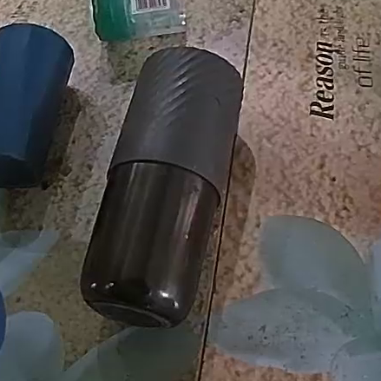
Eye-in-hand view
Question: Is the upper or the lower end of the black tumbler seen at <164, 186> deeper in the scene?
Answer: upper

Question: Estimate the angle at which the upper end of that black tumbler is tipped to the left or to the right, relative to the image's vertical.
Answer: right by 14 degrees

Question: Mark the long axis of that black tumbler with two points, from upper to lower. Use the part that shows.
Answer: <199, 49> and <132, 324>

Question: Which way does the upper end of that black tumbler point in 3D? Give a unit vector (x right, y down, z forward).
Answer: (0.20, -0.91, 0.37)

